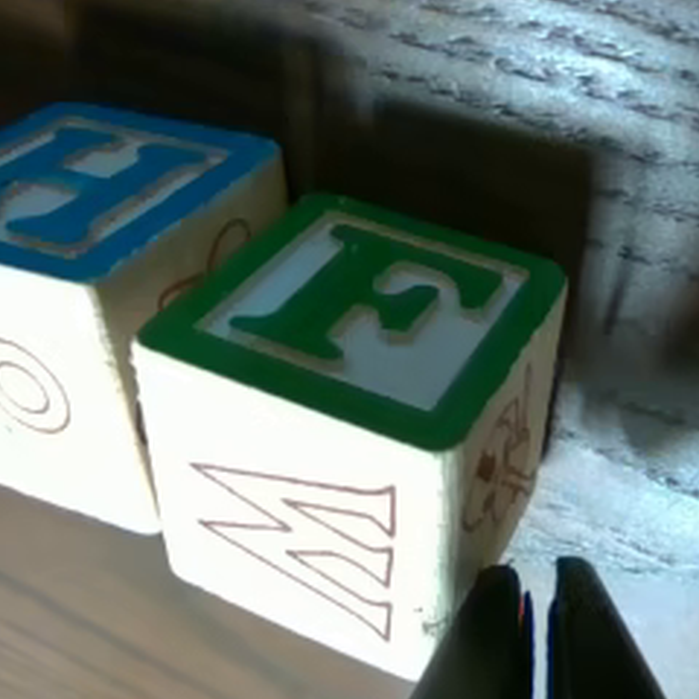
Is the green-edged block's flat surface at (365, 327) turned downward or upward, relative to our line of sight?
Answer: upward
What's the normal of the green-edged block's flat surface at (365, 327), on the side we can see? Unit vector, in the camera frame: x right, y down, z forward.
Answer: (-0.04, -0.73, -0.69)
